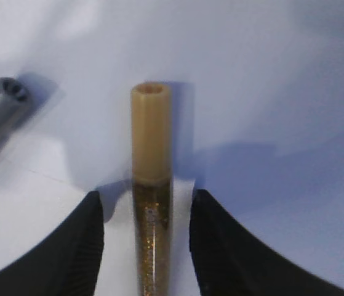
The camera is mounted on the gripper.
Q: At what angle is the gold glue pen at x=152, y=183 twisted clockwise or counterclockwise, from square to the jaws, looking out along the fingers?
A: 2 degrees counterclockwise
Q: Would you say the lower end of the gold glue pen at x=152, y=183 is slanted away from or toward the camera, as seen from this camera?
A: Away
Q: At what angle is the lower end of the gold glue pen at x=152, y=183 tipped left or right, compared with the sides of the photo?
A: 1 degree right
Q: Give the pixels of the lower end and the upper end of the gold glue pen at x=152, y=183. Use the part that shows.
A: x=154, y=295 and x=150, y=82
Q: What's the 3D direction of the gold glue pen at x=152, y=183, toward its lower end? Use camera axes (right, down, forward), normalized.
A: (-0.01, 0.88, 0.48)
